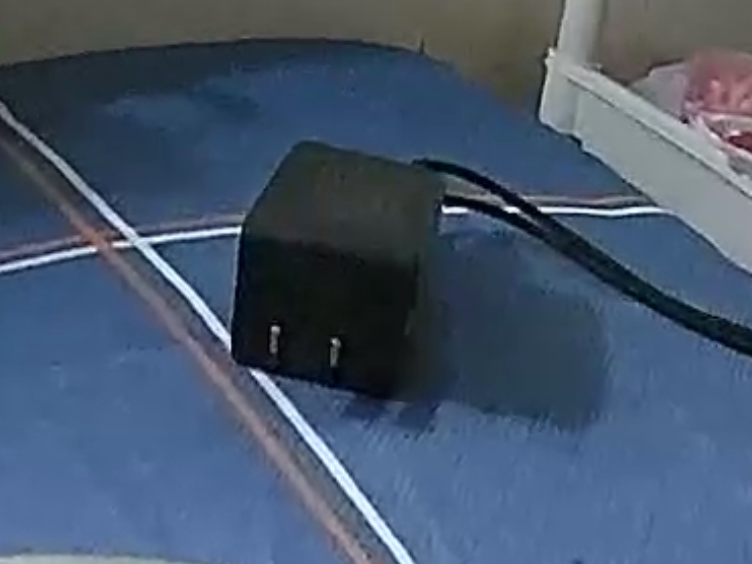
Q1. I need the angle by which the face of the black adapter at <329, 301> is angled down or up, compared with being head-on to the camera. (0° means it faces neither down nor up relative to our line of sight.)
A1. down by 26 degrees

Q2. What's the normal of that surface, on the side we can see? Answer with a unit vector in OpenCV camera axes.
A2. (-0.11, 0.42, -0.90)

